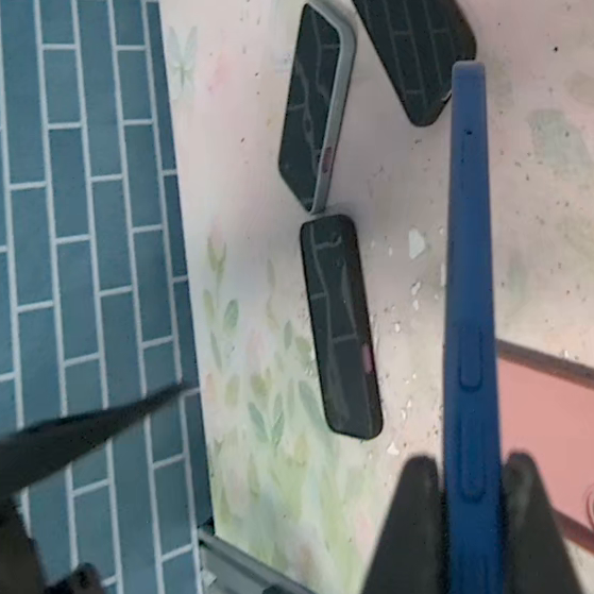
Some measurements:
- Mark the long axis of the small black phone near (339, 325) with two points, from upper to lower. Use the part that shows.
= (325, 215) and (354, 443)
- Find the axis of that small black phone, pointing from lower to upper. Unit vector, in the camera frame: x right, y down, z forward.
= [-0.15, -0.98, -0.09]
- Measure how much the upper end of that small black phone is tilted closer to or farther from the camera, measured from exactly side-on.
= 7 degrees closer
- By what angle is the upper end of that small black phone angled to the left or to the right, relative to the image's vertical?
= 7 degrees left
